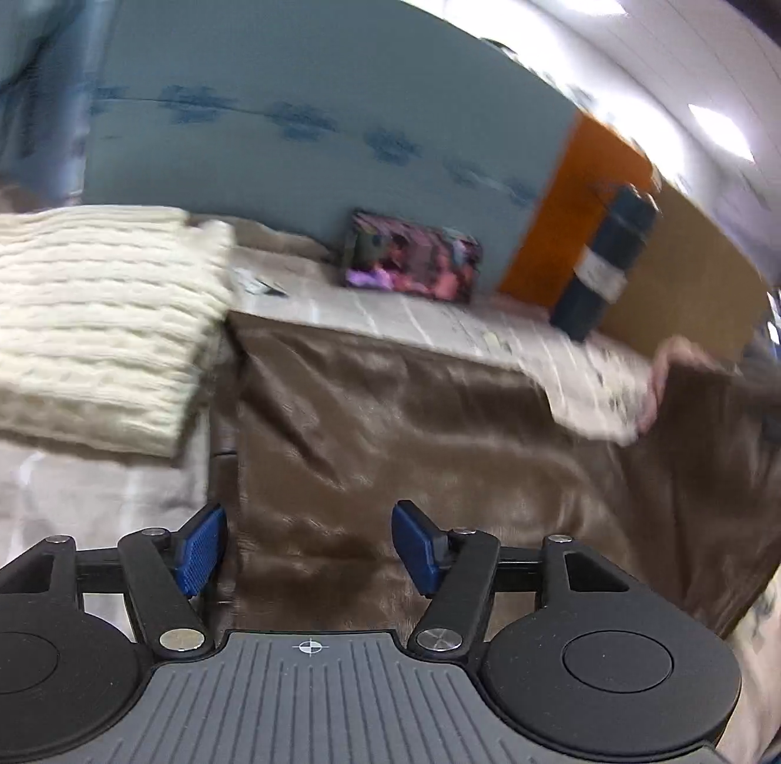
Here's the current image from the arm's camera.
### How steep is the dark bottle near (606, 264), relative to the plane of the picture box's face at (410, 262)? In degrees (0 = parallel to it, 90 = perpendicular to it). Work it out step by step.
Ends: lower (565, 336); upper (642, 190)
Axis, upper to lower (right, down, forward): x=-0.37, y=0.77, z=0.53
Other normal: x=0.54, y=0.30, z=-0.79
Result: 22°.

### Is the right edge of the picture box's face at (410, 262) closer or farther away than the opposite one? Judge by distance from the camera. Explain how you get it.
Normal (right, down, forward): x=0.54, y=0.30, z=-0.79
Result: Farther away.

